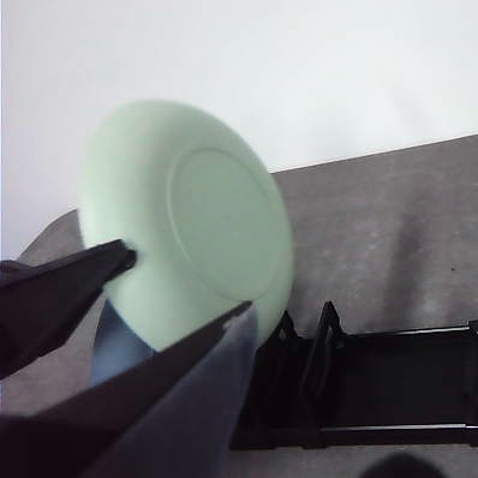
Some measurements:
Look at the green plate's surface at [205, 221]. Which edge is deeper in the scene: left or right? the right edge
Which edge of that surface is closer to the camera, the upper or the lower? the lower edge
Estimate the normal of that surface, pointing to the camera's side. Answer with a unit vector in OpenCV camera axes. (0.74, -0.23, -0.63)
